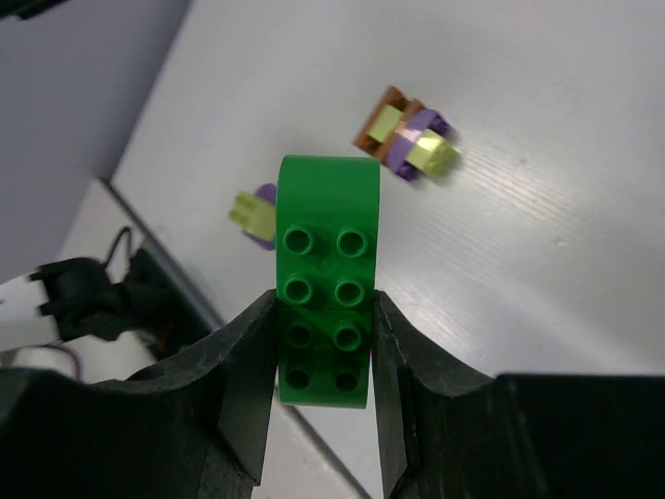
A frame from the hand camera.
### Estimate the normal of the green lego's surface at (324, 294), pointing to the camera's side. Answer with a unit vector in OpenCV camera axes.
x=-0.07, y=0.19, z=-0.98

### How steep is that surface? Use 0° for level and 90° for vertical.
35 deg.

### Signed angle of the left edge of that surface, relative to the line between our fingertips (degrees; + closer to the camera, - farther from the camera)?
-2

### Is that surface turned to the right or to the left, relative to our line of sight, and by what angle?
5 deg to the left.

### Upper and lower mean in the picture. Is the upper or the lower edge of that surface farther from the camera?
The lower edge.

